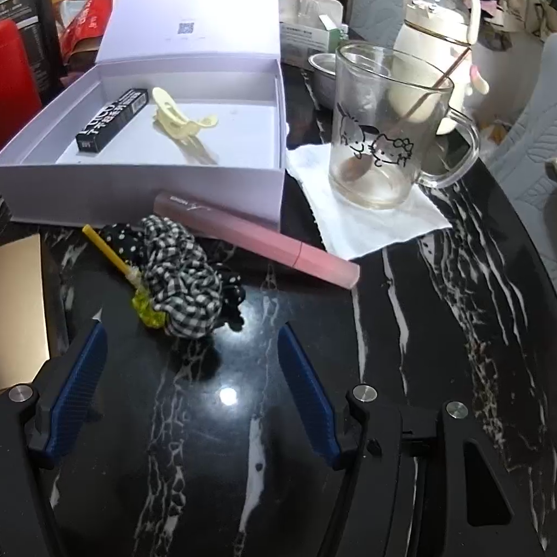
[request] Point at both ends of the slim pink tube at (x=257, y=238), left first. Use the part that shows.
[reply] (x=155, y=199) and (x=358, y=279)
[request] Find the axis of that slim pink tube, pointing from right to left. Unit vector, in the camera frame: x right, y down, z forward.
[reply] x=-0.92, y=-0.37, z=-0.13
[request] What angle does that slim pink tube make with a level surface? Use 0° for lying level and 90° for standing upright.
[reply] 13°.
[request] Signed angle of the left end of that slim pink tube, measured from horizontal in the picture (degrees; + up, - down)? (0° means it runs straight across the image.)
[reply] 22
